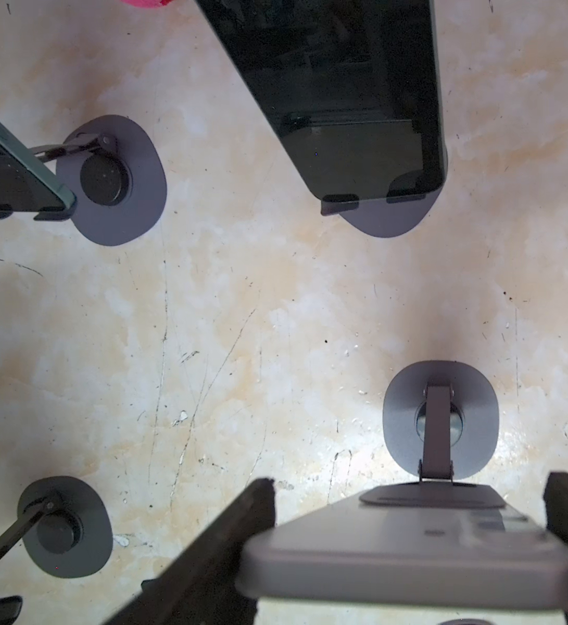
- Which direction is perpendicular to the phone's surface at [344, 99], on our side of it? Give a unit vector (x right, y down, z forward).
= [-0.12, 0.93, -0.35]
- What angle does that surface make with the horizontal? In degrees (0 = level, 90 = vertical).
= 61°
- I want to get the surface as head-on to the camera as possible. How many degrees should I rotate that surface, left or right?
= Turn it 7° right
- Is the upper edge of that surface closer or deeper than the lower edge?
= Closer
